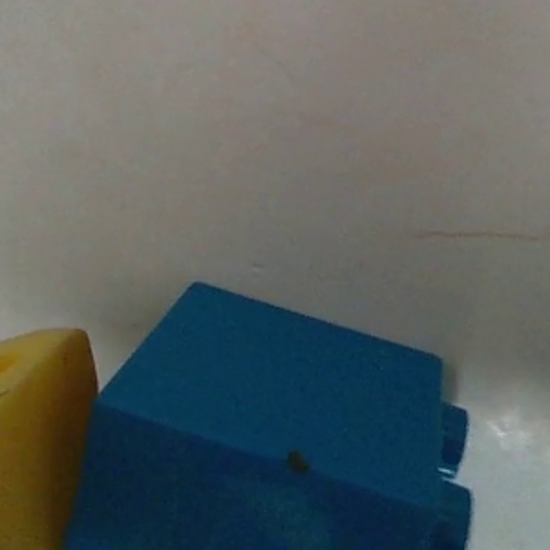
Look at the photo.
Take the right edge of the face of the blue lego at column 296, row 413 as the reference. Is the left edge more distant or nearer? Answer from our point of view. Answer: nearer
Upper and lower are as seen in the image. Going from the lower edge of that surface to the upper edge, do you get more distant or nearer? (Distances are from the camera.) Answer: more distant
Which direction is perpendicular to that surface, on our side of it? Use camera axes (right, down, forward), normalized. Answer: x=0.20, y=-0.86, z=-0.47
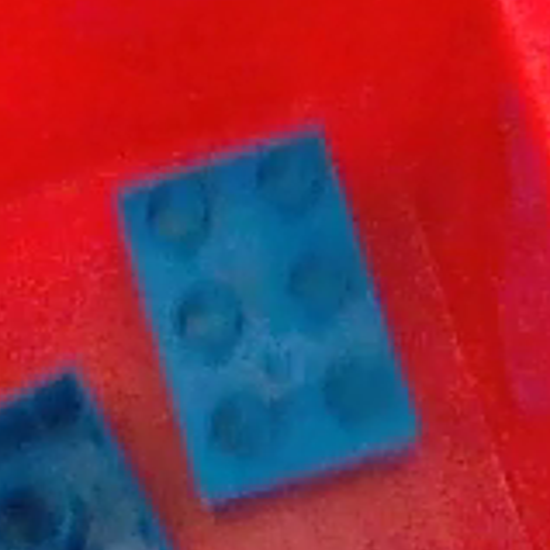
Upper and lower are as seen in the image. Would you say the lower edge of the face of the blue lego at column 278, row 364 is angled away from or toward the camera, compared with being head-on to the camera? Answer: toward
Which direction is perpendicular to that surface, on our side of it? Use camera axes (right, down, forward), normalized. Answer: x=-0.03, y=-0.24, z=-0.97
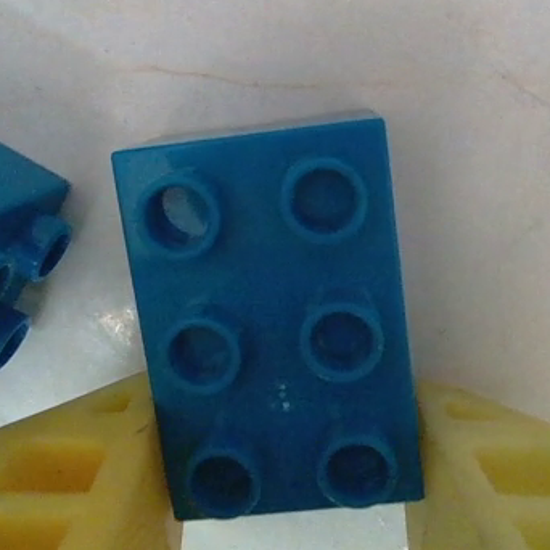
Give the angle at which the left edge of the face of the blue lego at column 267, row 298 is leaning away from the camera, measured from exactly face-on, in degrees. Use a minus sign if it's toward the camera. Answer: 5
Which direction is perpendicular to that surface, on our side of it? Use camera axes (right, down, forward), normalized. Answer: x=-0.07, y=0.25, z=-0.97
